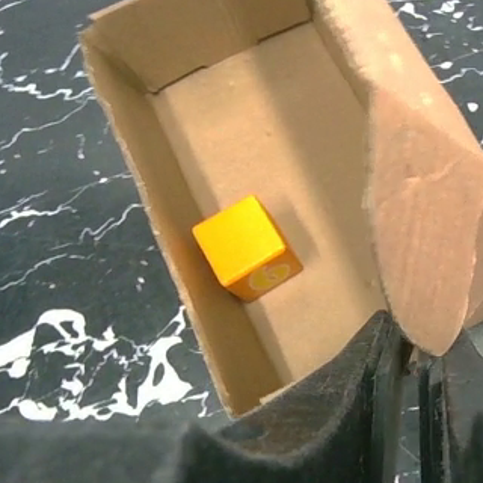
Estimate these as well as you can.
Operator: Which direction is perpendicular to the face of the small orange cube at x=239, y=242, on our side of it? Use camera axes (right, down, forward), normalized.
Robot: (-0.28, -0.24, -0.93)
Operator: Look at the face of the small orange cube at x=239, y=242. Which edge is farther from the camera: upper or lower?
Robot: Upper
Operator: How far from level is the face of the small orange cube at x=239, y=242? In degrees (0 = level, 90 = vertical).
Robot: 5 degrees
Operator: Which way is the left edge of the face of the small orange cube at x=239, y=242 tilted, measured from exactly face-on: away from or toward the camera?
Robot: Away
